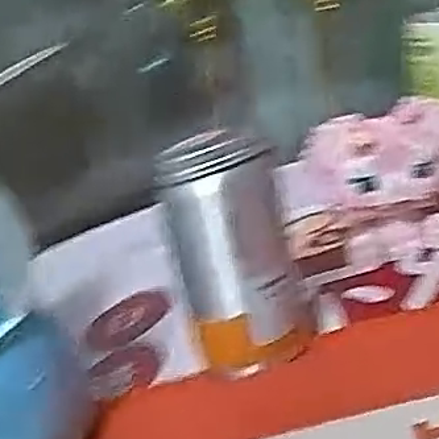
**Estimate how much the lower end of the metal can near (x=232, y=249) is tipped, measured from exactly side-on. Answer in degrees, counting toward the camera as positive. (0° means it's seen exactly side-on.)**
-12

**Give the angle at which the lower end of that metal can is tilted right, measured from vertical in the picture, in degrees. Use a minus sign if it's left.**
14

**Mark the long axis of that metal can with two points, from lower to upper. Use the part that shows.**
(x=265, y=368) and (x=204, y=131)

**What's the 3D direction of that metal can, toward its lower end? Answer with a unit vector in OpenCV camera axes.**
(0.30, 0.94, 0.17)

